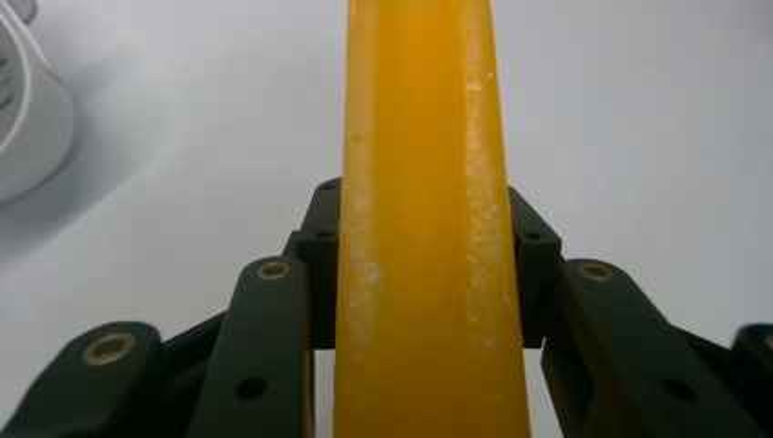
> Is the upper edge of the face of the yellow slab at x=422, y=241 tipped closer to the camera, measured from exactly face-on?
no
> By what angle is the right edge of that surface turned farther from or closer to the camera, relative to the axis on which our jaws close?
1° closer to the camera
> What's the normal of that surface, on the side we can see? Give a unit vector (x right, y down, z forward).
x=-0.02, y=-0.26, z=-0.97
